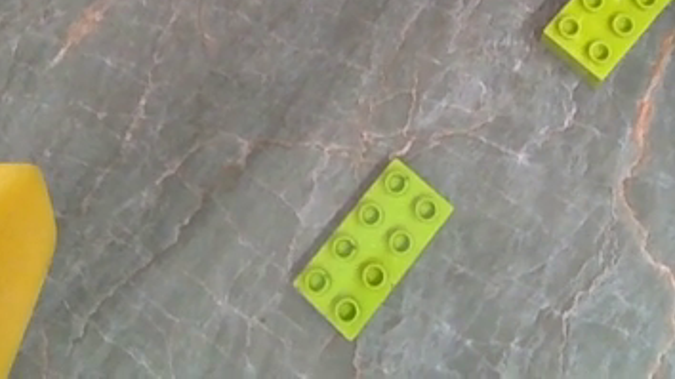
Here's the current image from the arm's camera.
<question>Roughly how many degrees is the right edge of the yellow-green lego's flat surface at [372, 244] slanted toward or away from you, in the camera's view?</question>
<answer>toward by 5°</answer>
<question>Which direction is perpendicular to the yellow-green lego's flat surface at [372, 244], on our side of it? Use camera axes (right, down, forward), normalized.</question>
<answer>[-0.13, -0.08, -0.99]</answer>
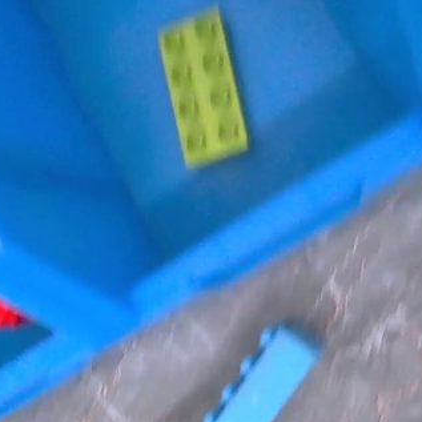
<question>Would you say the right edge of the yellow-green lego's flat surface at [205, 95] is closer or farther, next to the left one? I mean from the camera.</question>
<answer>closer</answer>
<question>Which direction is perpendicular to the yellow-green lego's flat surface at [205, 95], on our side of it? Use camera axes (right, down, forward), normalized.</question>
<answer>[-0.32, -0.09, -0.94]</answer>
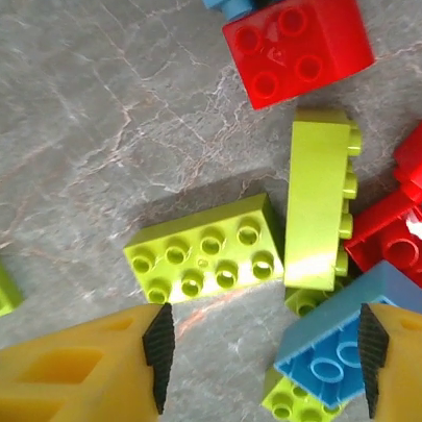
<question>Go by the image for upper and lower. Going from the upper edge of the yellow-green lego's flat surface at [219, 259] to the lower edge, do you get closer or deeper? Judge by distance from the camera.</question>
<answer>deeper</answer>
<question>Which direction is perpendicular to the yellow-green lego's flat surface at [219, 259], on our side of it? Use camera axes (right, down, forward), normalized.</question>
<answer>[-0.25, 0.37, -0.90]</answer>
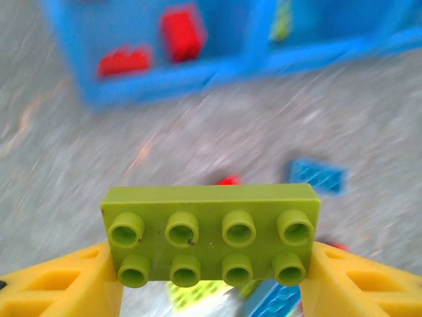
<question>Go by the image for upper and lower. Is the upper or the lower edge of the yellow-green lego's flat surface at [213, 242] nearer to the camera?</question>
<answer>upper</answer>
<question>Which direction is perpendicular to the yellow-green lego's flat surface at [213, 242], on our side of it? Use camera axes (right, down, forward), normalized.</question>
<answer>[-0.01, 0.33, -0.94]</answer>
